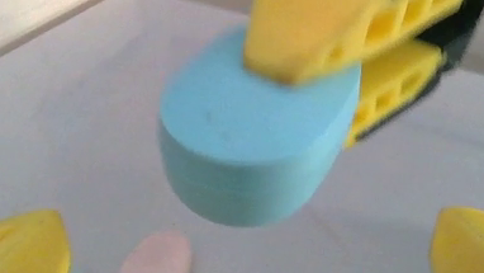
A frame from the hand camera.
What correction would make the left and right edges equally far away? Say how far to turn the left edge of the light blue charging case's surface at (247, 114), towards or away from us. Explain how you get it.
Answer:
Normal (right, down, forward): x=0.06, y=-0.73, z=-0.68
Result: turn it 6° away from us
